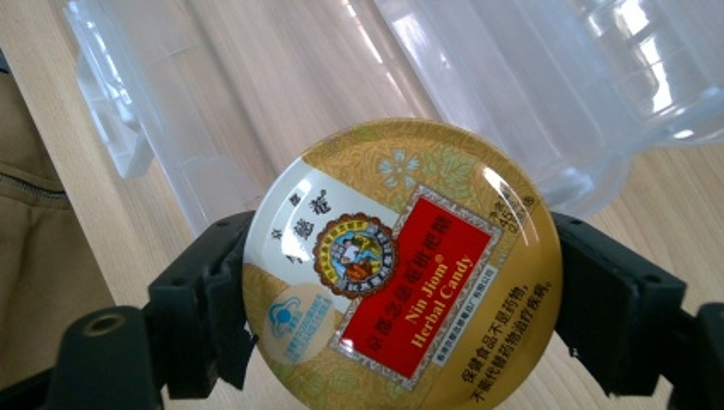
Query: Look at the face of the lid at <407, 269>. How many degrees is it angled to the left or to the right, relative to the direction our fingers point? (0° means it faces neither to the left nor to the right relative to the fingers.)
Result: 1° to the left.
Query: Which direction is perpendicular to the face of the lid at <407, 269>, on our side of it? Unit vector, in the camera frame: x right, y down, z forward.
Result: (-0.01, 0.05, -1.00)
